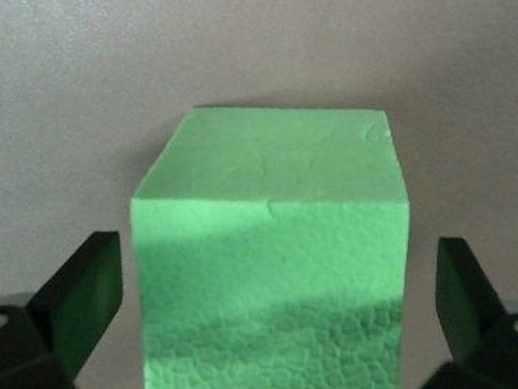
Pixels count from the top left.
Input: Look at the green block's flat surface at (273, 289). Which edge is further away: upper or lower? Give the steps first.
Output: Normal (right, down, forward): x=-0.07, y=0.46, z=-0.89
Result: lower
